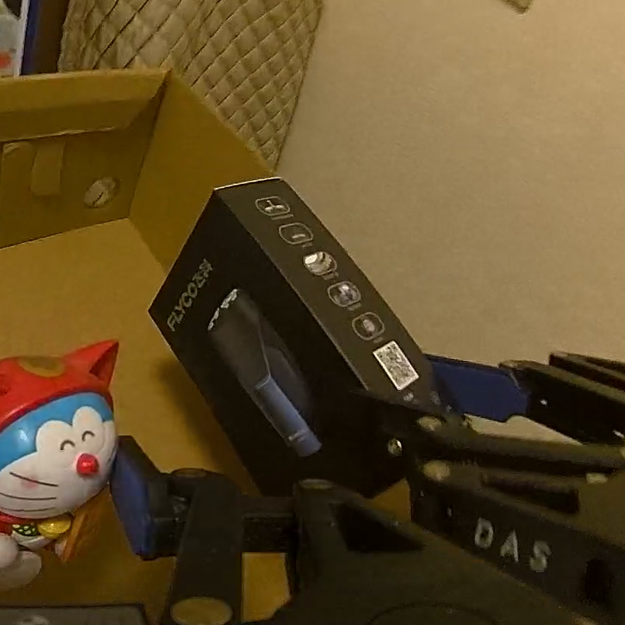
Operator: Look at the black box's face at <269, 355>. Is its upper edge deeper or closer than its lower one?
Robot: Closer
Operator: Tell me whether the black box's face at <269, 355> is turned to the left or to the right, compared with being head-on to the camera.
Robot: Left
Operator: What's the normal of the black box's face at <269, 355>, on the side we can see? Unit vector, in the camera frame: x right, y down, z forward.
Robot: x=-0.62, y=0.19, z=-0.76
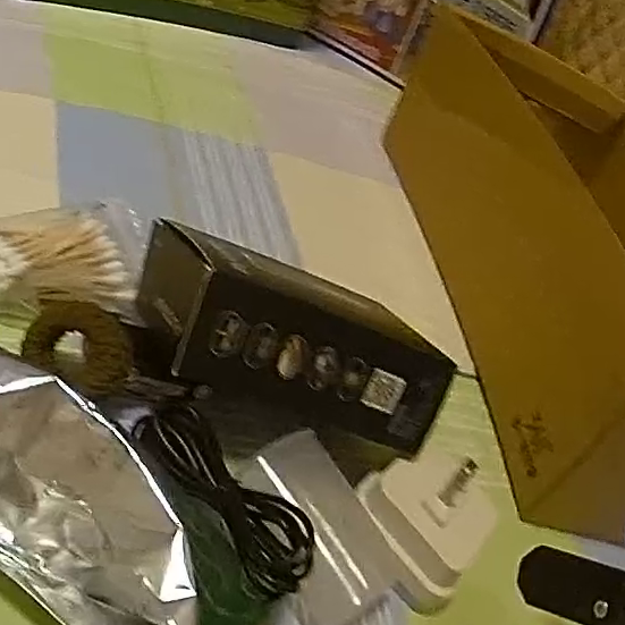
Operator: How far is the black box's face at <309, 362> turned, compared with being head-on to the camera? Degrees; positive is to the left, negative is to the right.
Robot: -24
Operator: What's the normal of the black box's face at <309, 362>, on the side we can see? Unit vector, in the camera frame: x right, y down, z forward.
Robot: x=0.38, y=0.31, z=-0.87
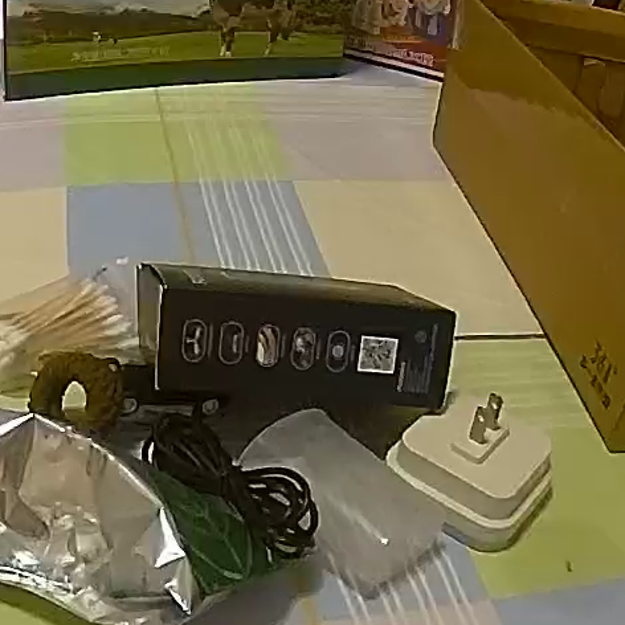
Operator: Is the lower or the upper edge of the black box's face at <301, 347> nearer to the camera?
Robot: Upper
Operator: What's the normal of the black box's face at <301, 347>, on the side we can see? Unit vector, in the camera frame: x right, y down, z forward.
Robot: x=0.25, y=0.16, z=-0.96
